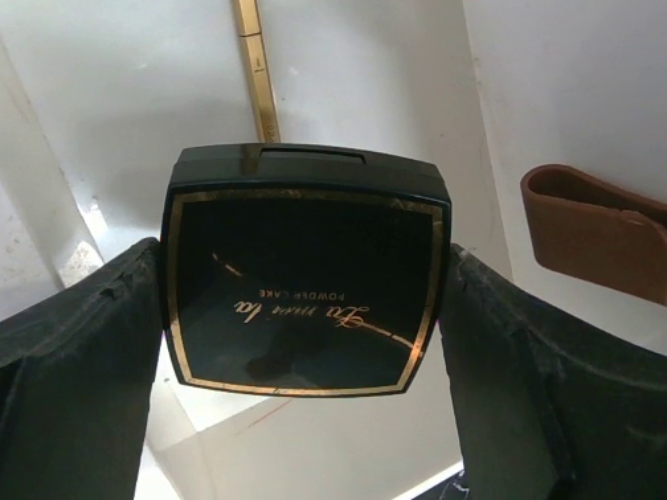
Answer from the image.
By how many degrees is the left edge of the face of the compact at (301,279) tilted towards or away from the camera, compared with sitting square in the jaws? towards the camera by 1 deg
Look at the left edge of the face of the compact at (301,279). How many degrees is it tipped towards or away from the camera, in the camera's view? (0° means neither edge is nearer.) 0 deg
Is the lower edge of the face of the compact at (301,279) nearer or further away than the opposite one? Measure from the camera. further away
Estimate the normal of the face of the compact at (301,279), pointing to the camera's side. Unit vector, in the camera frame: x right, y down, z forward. [0.05, 0.47, -0.88]
